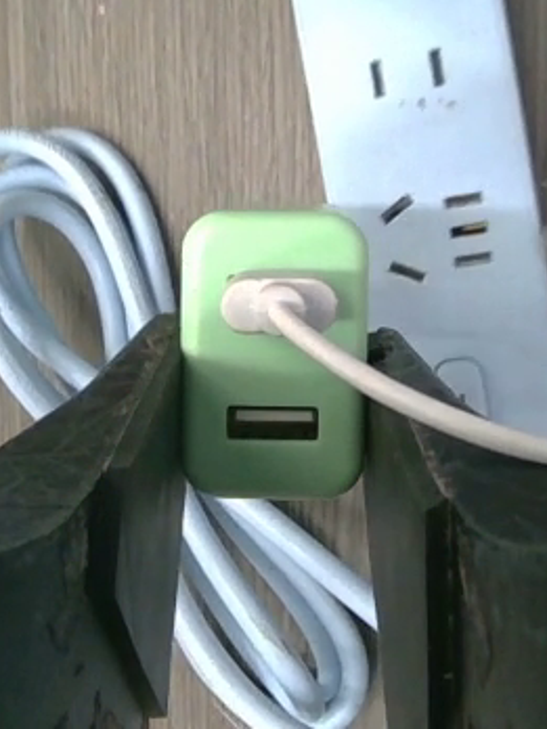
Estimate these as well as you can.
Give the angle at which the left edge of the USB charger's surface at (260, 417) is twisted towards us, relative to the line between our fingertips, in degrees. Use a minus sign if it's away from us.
-2
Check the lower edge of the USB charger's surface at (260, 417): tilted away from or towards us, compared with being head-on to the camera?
away
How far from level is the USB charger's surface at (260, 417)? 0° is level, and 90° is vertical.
19 deg
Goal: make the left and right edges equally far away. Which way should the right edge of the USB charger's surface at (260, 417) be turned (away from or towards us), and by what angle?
turn it away from us by 4 deg
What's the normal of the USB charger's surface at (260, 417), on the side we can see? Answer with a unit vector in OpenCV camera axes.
[-0.06, 0.28, -0.96]
